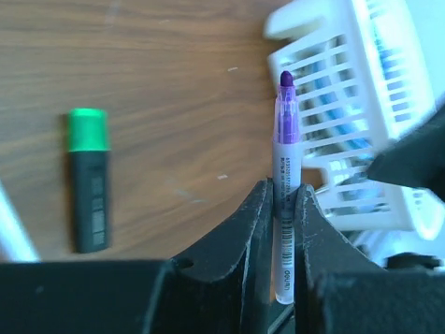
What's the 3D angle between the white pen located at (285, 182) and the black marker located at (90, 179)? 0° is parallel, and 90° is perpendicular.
29°
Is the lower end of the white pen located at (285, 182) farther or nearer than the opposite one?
farther
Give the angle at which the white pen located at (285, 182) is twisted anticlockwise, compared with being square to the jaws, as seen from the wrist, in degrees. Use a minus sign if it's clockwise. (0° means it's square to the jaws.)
-3
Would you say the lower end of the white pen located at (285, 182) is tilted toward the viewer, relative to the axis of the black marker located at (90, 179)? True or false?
false
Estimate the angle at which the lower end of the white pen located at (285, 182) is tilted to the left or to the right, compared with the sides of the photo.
left by 2°
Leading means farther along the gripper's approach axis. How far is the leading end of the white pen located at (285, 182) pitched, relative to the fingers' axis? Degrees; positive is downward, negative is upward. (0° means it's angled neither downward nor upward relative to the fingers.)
-63
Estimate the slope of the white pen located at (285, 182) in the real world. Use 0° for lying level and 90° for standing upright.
24°
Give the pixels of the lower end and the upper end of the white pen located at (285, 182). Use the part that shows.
(281, 303) and (289, 71)
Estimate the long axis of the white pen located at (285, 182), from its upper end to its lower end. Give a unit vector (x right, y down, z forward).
[0.04, 0.89, 0.46]
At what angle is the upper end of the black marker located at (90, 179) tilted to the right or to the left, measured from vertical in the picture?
left by 3°
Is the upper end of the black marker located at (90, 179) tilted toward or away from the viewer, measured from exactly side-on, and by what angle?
away by 2°
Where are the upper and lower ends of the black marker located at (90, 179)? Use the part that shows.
(86, 108) and (94, 251)
